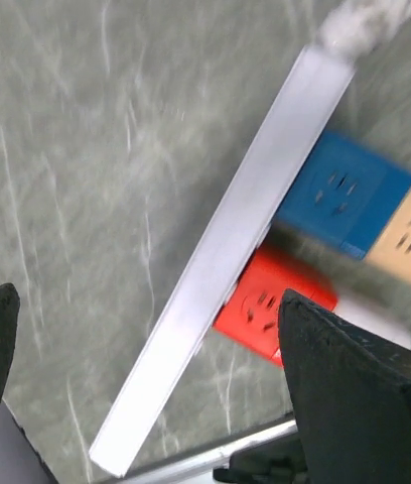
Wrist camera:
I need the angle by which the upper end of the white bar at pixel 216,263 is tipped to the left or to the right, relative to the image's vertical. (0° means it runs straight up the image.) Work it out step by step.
Ends: upper 329,53; lower 104,469
Result: 28° right
